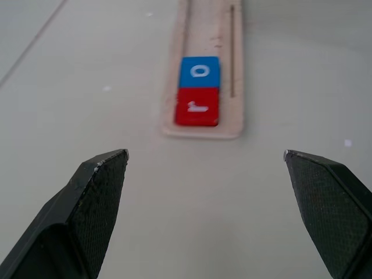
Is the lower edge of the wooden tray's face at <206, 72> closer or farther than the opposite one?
closer

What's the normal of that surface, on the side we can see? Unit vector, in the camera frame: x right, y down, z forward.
[-0.10, -0.44, -0.89]

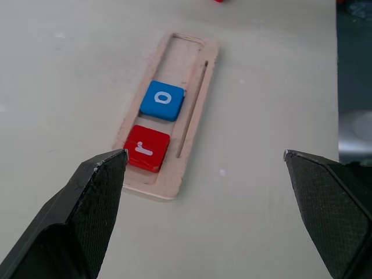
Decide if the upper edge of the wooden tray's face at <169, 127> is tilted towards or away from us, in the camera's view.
away

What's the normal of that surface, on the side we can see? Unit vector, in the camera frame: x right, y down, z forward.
[0.04, -0.44, -0.90]

